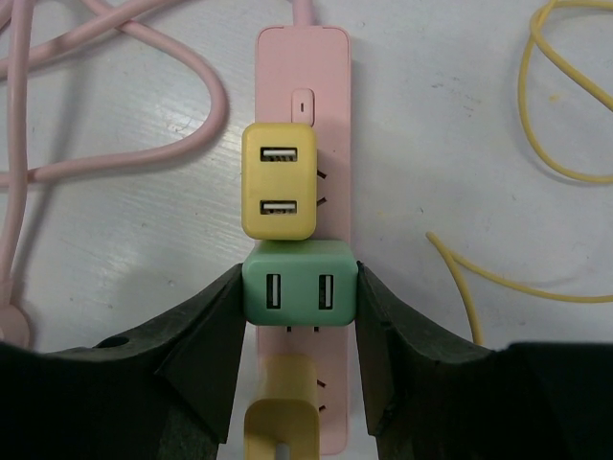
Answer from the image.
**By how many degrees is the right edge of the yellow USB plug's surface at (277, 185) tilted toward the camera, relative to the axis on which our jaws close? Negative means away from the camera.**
-1

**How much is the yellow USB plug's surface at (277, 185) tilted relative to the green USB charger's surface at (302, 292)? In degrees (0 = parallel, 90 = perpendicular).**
0°

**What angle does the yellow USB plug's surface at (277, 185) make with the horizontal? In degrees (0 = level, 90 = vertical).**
3°

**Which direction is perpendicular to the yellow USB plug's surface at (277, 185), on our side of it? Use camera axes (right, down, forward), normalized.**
(-0.02, 0.11, -0.99)

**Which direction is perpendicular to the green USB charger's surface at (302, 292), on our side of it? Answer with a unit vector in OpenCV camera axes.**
(-0.02, 0.11, -0.99)

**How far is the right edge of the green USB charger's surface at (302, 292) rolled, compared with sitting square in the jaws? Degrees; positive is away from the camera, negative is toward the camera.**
1

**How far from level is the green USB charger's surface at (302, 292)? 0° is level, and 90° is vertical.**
3°

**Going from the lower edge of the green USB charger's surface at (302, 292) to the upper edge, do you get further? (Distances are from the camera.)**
no

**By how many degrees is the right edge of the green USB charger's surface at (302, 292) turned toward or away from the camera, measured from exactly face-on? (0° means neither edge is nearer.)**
toward by 2°

